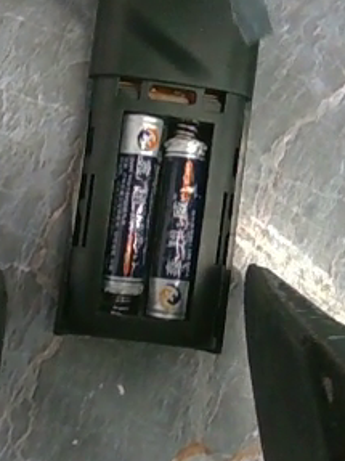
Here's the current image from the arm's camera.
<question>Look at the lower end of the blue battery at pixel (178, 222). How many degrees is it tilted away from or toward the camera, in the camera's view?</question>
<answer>toward the camera by 6°</answer>
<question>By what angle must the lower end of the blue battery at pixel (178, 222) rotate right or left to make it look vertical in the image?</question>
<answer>turn it right by 7°</answer>
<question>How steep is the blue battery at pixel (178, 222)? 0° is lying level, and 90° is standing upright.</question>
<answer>3°</answer>
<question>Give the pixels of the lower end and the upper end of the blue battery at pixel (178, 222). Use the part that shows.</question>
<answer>(167, 319) and (189, 125)</answer>
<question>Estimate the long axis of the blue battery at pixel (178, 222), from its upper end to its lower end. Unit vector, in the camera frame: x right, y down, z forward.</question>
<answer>(-0.12, 0.99, -0.09)</answer>
